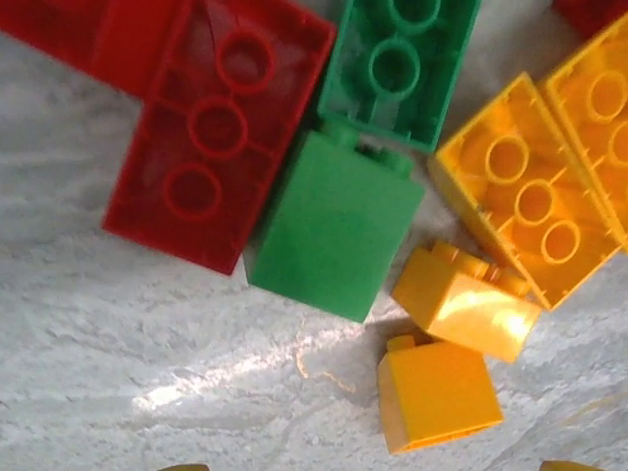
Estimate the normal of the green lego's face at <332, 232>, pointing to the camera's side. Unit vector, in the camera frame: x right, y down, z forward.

(0.16, 0.20, -0.97)

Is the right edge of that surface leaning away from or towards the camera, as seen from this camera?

away from the camera

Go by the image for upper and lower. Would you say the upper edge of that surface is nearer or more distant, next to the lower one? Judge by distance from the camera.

nearer

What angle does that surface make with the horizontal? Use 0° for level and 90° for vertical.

0°

